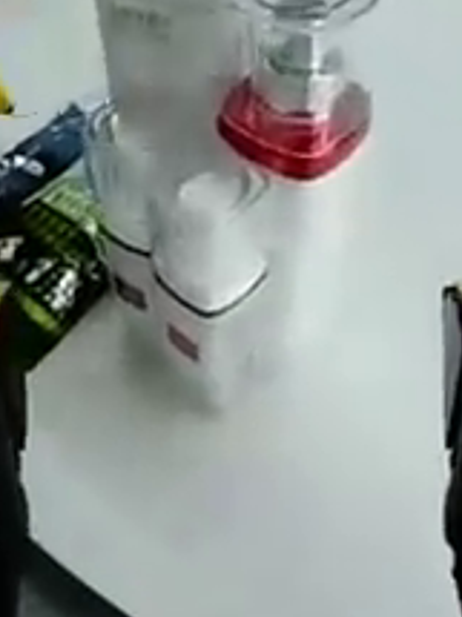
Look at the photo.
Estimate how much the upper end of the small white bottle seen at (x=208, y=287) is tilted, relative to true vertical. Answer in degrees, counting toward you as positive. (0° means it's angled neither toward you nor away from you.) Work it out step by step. Ends: upper (x=203, y=167); lower (x=214, y=406)
Axis, lower to upper (right, down, forward): x=0.00, y=-0.62, z=-0.78
Up: x=0.00, y=-0.53, z=-0.85
Result: -7
